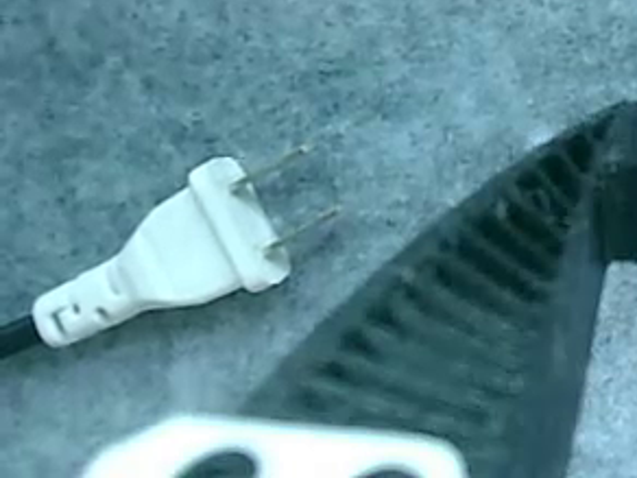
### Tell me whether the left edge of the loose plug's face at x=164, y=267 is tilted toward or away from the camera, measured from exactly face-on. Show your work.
Normal (right, down, forward): [-0.35, 0.15, -0.92]
Result: away from the camera

